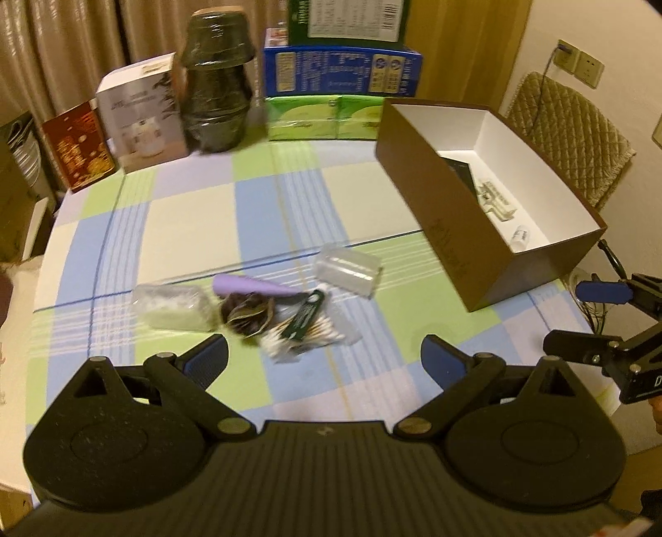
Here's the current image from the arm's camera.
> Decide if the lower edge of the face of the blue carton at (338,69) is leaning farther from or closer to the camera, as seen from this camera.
Farther from the camera.
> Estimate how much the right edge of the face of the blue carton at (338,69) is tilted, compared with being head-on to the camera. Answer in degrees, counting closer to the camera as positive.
-11
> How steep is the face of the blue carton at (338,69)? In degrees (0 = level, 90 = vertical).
90 degrees.
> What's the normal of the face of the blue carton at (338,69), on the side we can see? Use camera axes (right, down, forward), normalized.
[0.16, 0.81, -0.56]
